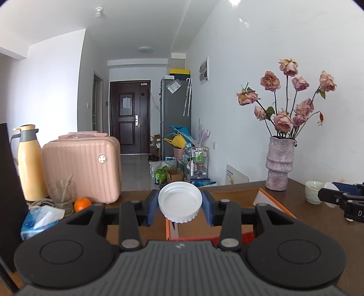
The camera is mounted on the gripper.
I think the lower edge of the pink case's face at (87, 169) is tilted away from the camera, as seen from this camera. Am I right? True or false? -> True
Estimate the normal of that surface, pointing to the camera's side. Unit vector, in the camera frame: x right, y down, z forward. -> [0.26, 0.17, -0.95]
